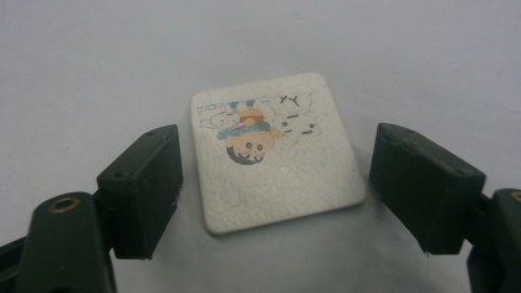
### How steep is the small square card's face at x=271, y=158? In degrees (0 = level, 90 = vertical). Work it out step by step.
Normal (right, down, forward): (0.00, -0.38, -0.93)
Up: (0.02, -0.39, -0.92)
Result: 1 degree

